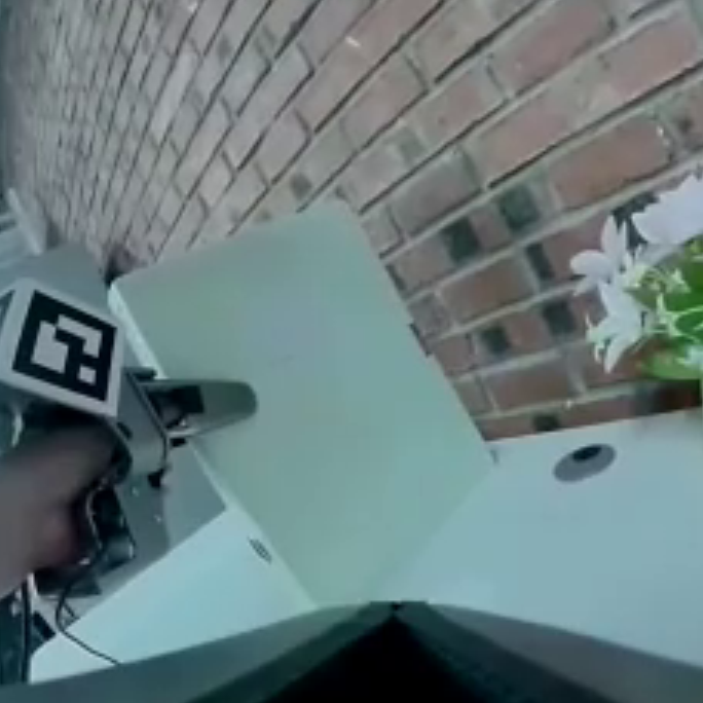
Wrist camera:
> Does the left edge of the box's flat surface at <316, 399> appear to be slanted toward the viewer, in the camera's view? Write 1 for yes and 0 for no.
1
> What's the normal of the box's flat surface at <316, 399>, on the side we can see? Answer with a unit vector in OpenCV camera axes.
(0.50, -0.20, -0.84)
